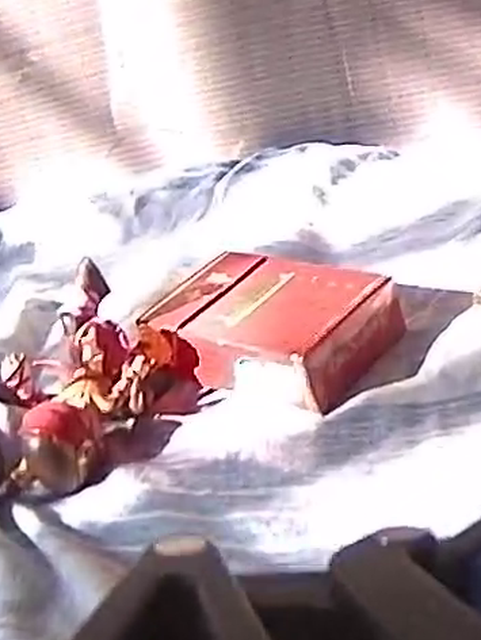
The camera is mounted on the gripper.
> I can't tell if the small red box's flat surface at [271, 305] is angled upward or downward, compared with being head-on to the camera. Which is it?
Up
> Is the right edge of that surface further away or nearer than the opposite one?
Nearer
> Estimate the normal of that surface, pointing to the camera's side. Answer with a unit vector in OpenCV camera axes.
(-0.29, -0.84, -0.45)
